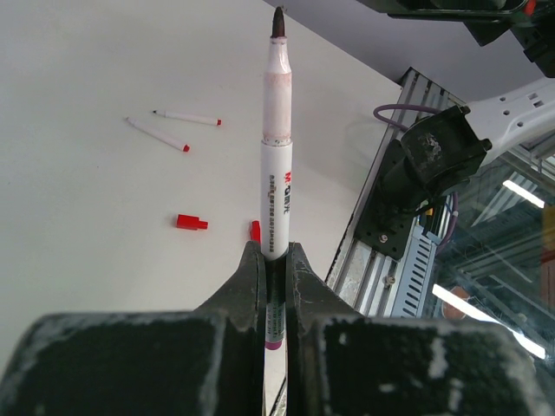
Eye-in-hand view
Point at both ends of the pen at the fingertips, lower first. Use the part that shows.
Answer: column 275, row 348 and column 277, row 7
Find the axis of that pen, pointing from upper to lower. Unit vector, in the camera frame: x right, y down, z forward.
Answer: x=-0.01, y=0.88, z=0.47
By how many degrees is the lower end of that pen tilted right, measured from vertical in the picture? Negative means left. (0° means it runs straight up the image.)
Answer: 0
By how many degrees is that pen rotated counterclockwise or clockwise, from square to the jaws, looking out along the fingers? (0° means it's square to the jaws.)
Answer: 1 degree clockwise.
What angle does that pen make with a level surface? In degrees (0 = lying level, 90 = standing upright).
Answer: 52 degrees.
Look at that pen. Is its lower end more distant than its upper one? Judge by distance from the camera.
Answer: Yes.
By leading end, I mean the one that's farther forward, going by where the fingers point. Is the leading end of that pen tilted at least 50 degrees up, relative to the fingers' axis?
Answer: Yes.
